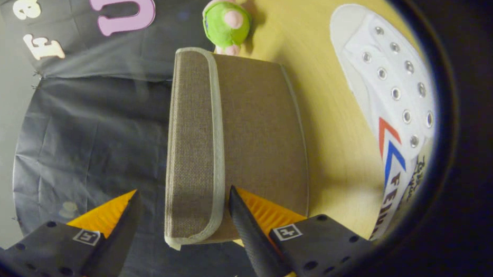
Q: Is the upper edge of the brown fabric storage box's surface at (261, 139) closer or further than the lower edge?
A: further
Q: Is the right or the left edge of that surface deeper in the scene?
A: right
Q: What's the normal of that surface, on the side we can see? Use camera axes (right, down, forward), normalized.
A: (0.50, -0.31, -0.81)
